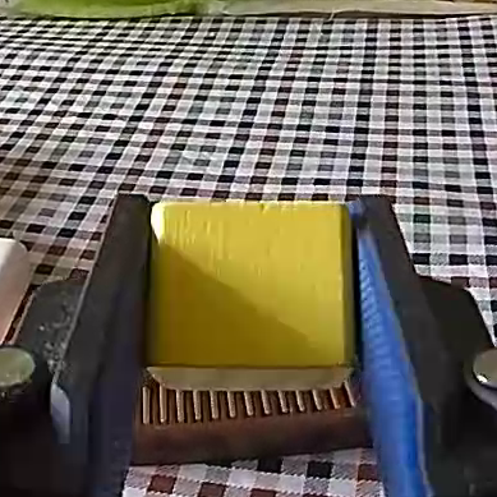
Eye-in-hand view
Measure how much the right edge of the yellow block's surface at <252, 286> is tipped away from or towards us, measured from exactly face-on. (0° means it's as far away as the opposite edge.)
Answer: 0 degrees
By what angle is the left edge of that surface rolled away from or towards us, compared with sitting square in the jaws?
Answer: Away from us by 1 degree
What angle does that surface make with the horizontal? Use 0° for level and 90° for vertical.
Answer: 38 degrees
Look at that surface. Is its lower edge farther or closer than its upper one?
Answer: Closer
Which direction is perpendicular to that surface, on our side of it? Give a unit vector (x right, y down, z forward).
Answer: x=0.00, y=-0.25, z=-0.97
